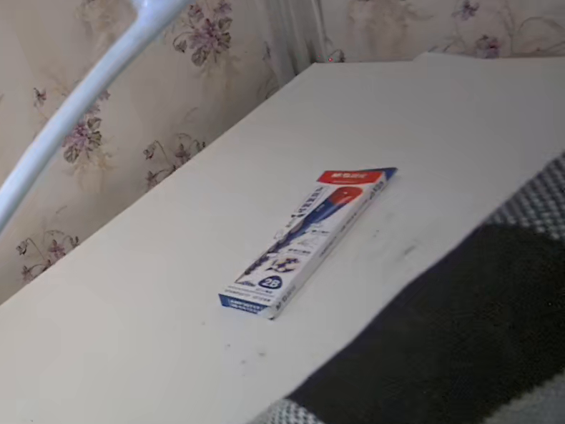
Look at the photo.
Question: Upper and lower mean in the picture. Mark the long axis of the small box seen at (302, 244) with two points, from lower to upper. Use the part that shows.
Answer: (241, 318) and (373, 159)

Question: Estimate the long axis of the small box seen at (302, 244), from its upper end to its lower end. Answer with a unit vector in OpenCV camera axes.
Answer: x=-0.43, y=0.62, z=-0.66

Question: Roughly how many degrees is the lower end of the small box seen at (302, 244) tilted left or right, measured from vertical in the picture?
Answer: left by 40 degrees

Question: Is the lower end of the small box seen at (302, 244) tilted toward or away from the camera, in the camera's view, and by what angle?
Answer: toward by 41 degrees

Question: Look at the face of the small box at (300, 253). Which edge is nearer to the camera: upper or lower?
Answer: lower

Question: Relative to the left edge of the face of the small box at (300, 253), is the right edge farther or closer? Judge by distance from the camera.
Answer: closer

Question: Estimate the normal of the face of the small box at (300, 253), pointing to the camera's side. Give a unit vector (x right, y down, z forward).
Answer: x=-0.24, y=-0.78, z=-0.57

